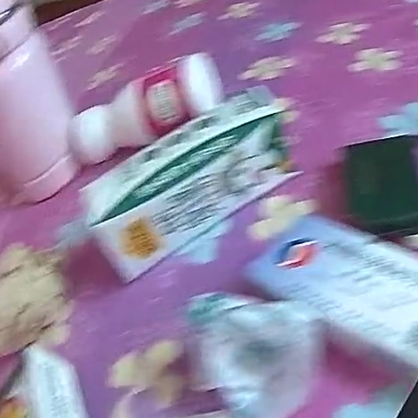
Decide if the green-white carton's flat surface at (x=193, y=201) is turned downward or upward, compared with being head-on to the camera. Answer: Downward.
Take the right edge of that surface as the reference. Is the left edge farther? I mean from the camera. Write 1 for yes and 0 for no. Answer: 0
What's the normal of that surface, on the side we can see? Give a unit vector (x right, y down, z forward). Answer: x=0.37, y=0.56, z=-0.74
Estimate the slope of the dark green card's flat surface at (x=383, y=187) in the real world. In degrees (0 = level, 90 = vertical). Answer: 6°.
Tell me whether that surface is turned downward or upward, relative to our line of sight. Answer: Upward.
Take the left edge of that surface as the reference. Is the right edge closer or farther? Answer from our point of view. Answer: Closer.
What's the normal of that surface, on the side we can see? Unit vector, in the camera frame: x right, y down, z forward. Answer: x=-0.45, y=-0.72, z=-0.54
